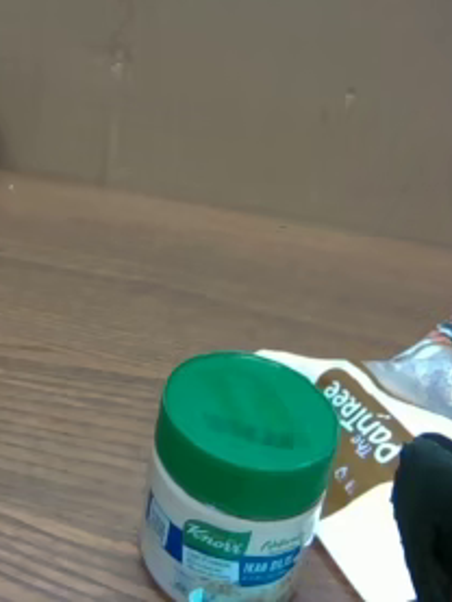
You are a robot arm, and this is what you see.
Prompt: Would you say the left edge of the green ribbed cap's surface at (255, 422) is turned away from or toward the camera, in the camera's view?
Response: Toward the camera.

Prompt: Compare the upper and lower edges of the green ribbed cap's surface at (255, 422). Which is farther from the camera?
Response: The upper edge.

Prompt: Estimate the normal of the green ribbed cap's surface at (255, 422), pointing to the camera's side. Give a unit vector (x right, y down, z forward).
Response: x=0.16, y=-0.81, z=-0.56

